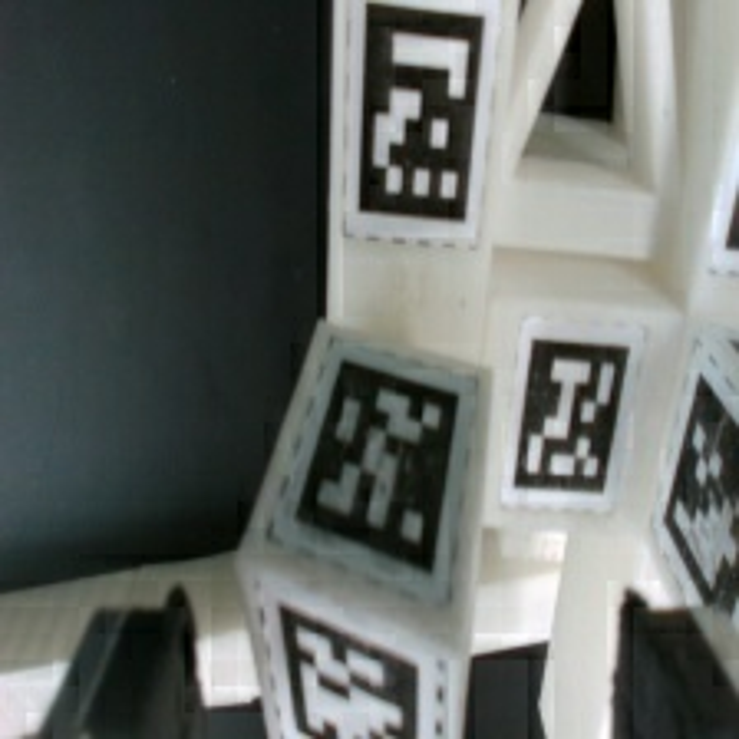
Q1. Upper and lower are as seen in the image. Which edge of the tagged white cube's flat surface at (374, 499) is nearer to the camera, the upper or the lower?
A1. Lower.

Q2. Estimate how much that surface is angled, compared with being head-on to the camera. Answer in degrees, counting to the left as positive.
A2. 5

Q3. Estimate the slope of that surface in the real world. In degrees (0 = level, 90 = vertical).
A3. 74°.

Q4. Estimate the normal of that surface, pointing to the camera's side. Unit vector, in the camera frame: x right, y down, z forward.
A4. x=-0.07, y=-0.73, z=-0.68

